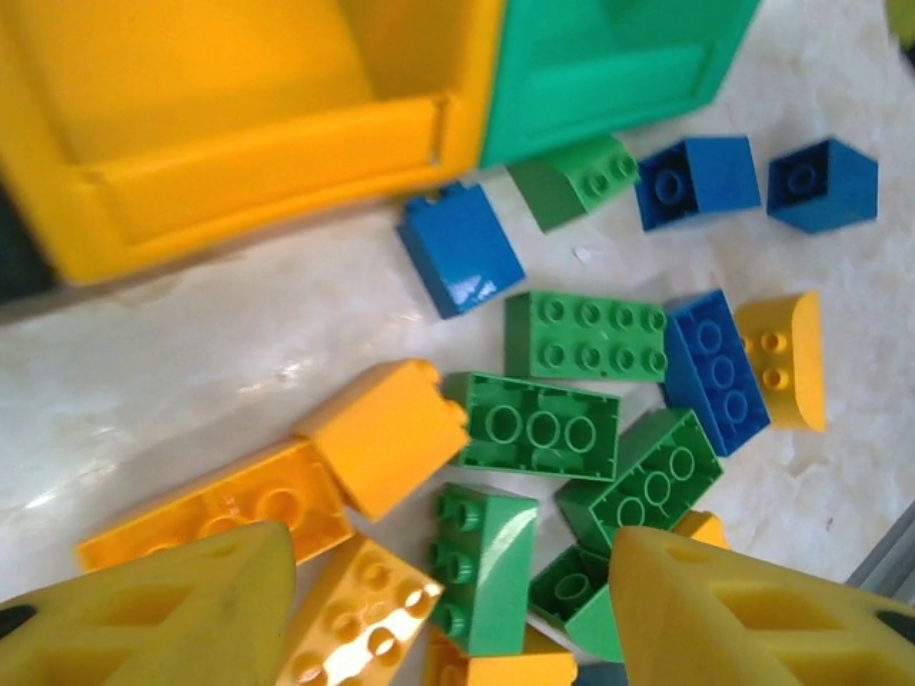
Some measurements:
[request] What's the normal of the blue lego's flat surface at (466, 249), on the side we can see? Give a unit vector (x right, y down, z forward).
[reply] [0.42, -0.08, -0.90]
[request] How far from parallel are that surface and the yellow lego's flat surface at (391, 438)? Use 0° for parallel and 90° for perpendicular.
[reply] 1°
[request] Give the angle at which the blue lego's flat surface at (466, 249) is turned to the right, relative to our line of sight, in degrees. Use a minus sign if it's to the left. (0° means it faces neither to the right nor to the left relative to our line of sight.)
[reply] 27
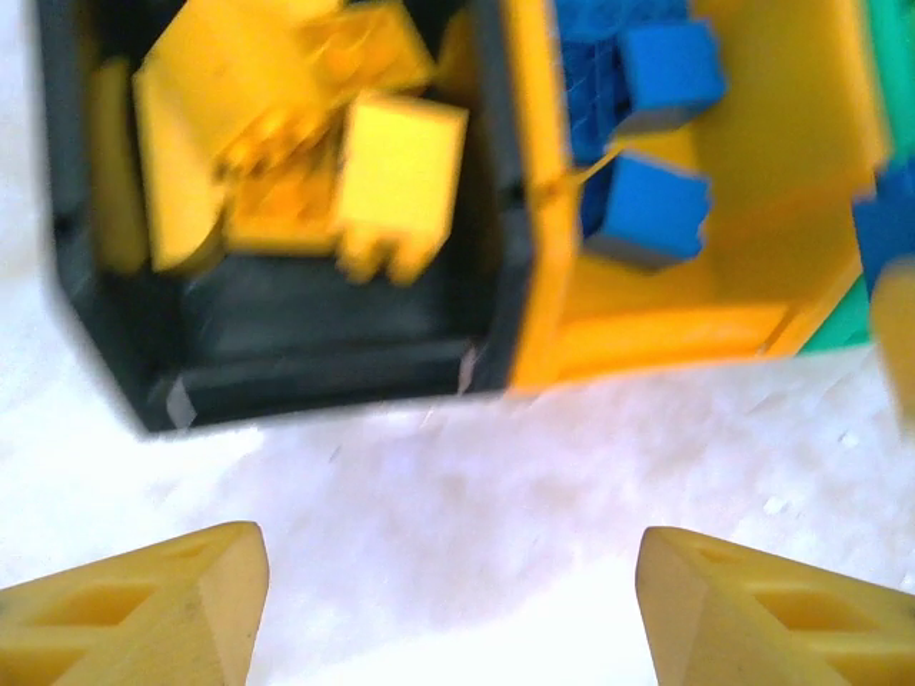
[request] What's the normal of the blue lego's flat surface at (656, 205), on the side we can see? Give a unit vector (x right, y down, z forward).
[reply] [0.21, -0.07, -0.97]
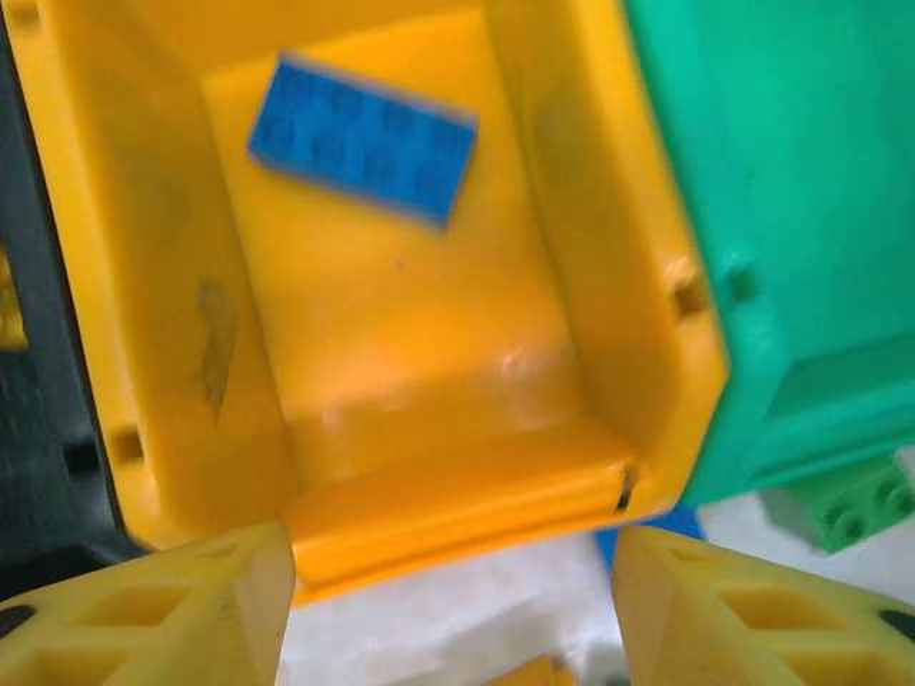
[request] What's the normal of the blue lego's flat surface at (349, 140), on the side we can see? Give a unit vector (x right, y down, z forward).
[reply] [0.04, 0.05, -1.00]
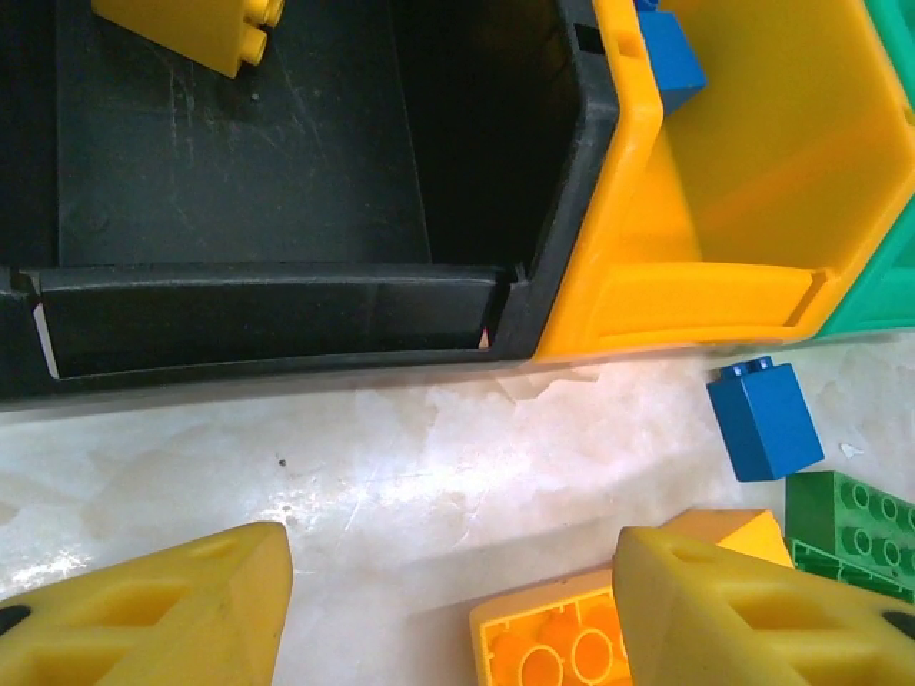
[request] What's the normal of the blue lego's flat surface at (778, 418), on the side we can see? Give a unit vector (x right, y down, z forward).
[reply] [0.42, -0.26, -0.87]
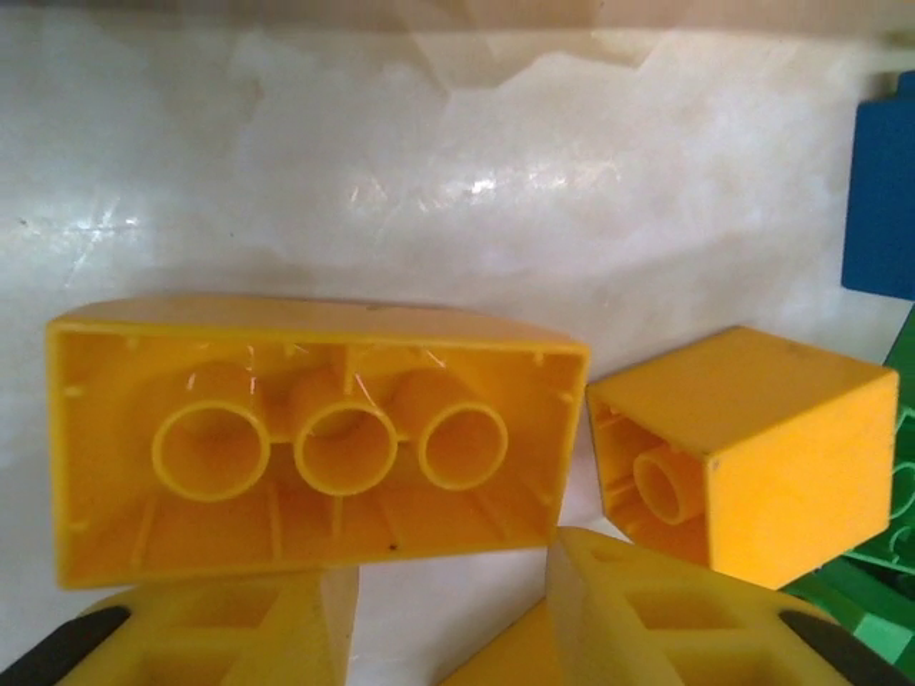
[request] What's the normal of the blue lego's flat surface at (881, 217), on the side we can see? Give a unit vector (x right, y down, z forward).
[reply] [-0.91, 0.24, -0.34]
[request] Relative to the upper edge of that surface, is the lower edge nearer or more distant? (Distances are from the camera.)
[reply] More distant
